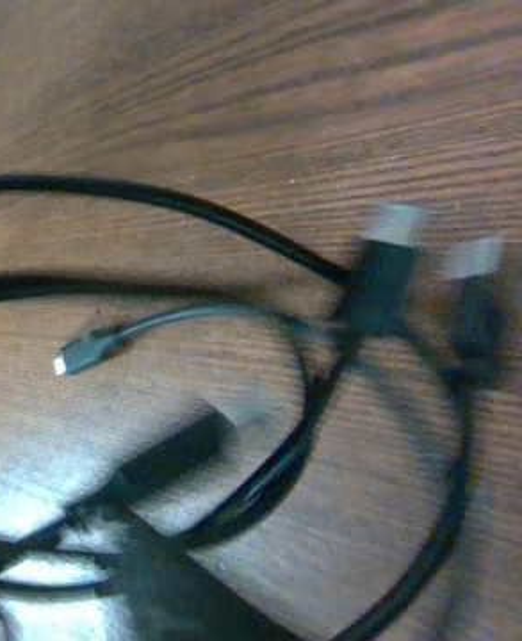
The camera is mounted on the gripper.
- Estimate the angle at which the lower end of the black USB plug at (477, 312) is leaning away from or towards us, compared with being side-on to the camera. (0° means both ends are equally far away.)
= 5° towards us
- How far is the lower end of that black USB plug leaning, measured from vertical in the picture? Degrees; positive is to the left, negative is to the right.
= -4
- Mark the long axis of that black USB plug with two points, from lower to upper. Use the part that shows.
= (482, 387) and (473, 239)
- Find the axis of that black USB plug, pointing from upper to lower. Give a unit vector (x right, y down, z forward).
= [0.02, 1.00, -0.09]
